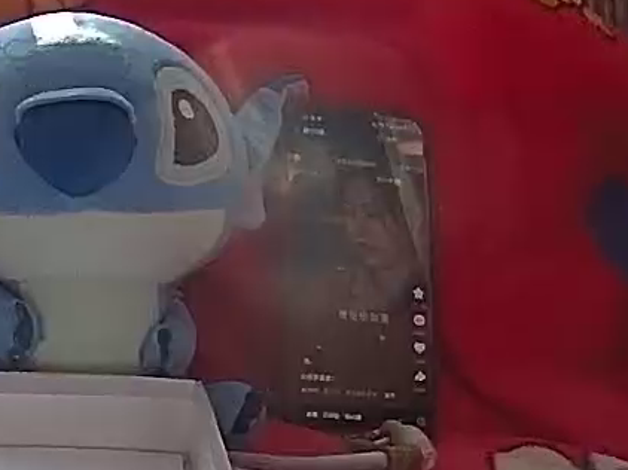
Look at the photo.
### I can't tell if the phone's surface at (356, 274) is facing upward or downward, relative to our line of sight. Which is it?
up

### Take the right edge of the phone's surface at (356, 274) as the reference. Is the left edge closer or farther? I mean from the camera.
closer

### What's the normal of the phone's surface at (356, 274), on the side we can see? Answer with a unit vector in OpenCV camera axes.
[0.23, -0.21, -0.95]

